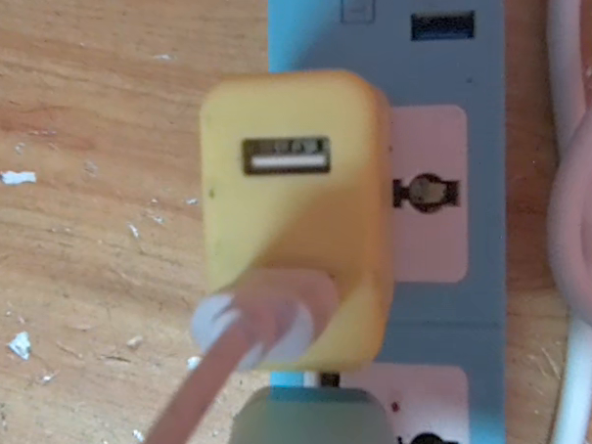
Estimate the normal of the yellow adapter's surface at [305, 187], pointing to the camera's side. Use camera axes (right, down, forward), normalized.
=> [-0.06, 0.11, -0.99]
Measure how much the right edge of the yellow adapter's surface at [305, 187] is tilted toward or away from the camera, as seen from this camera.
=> 3° toward.
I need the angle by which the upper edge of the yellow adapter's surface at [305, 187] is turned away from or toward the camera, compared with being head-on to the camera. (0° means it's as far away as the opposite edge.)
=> 4° toward.
